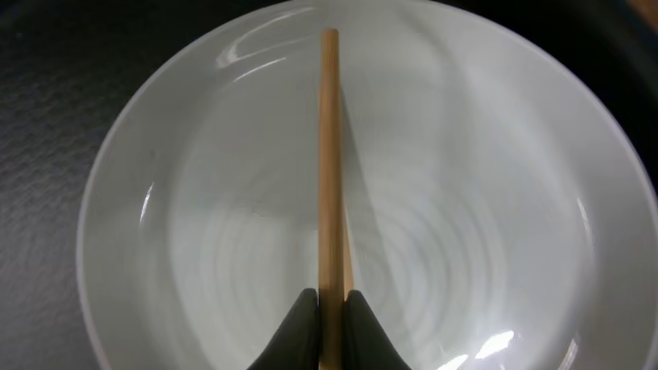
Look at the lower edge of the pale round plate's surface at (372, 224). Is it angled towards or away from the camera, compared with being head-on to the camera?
away

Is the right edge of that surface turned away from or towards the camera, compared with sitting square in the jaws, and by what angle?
towards by 7 degrees

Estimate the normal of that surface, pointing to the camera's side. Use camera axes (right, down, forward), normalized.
(-0.12, 0.20, -0.97)

